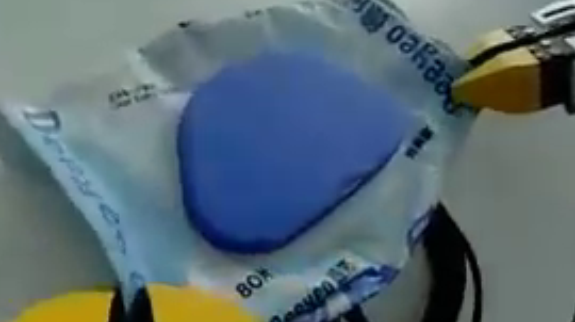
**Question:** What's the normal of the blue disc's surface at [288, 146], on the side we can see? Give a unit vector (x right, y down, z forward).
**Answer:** [0.40, -0.43, -0.81]

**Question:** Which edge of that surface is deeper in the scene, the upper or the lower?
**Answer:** Upper

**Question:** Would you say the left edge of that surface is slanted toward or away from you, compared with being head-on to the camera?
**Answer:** Toward

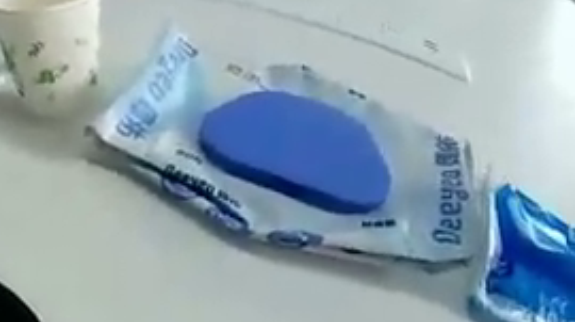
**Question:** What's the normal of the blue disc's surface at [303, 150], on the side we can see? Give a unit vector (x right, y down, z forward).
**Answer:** [0.18, -0.68, -0.71]

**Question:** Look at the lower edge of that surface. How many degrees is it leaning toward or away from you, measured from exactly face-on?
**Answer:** 46 degrees toward

